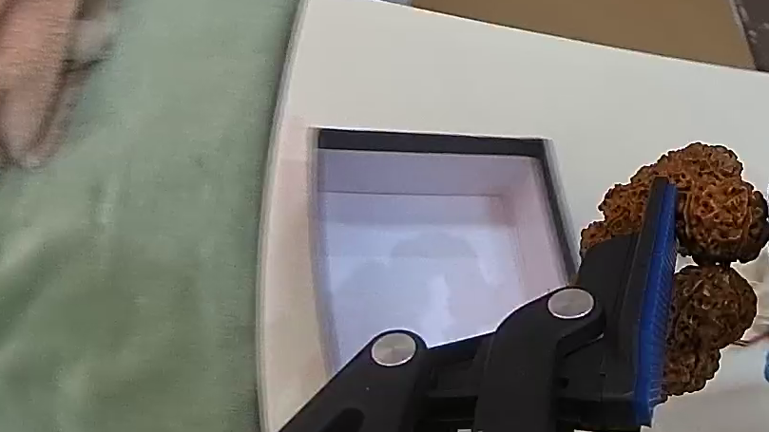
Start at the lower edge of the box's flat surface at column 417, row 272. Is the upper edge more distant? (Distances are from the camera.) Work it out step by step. Normal (right, down, forward): (0.11, -0.33, -0.94)
Result: yes
